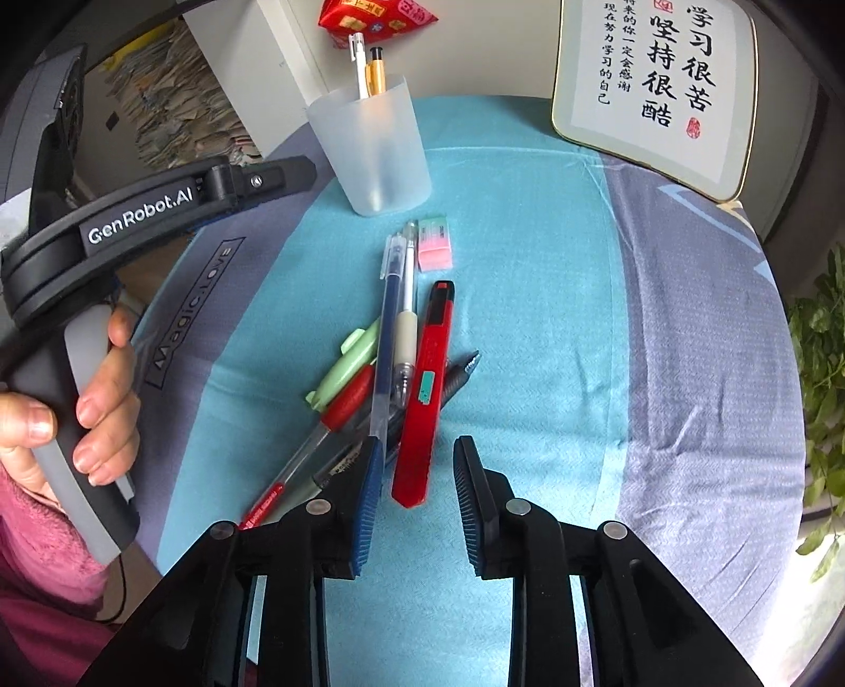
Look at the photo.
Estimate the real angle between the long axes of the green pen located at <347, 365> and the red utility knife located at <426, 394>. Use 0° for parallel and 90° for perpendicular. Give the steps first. Ends: upper <382, 320>; lower <313, 410>
Axis, lower to upper (right, down, forward): (0.59, -0.78, 0.23)
Other ends: upper <444, 280>; lower <406, 507>
Other axis, lower to upper: (0.15, -0.80, 0.57)
Result: 32°
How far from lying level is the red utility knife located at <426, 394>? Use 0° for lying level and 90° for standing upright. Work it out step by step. Ends: upper <444, 280>; lower <406, 507>
Axis, lower to upper (right, down, forward): (0.15, -0.80, 0.57)
Up: (-0.21, -0.48, -0.85)
Result: 8°
